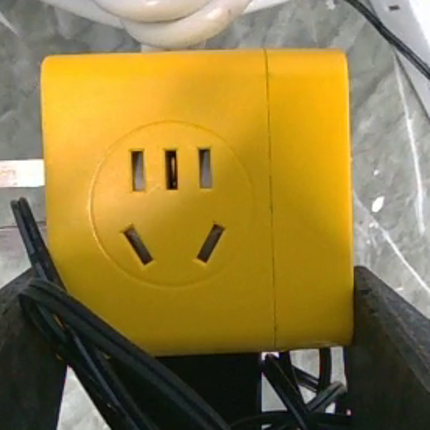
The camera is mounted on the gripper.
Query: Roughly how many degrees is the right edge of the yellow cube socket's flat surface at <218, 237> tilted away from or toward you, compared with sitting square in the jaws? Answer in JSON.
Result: {"direction": "away", "degrees": 2}
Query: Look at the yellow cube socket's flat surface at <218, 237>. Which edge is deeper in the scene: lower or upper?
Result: Lower
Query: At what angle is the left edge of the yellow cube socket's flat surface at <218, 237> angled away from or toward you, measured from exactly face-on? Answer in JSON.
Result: {"direction": "none", "degrees": 0}
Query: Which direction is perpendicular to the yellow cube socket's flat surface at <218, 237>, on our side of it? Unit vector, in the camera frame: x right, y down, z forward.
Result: x=0.00, y=0.17, z=-0.99
